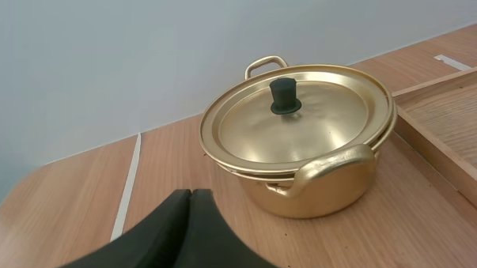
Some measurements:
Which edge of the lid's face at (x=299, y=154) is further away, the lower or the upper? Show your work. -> Normal (right, down, forward): [-0.27, -0.80, -0.54]
Result: upper
